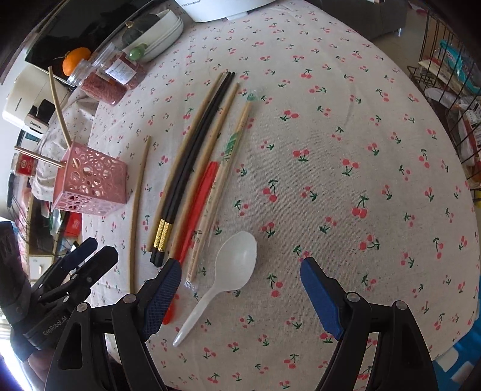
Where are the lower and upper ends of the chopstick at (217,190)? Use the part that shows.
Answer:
(187,282) and (251,100)
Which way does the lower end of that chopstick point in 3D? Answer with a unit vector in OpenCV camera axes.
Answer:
x=-0.32, y=0.94, z=-0.08
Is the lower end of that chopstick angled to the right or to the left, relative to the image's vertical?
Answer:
left
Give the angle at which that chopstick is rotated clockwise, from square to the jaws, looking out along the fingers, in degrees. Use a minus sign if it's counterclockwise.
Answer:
19
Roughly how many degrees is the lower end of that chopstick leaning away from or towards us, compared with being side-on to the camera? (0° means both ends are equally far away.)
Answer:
towards by 5 deg
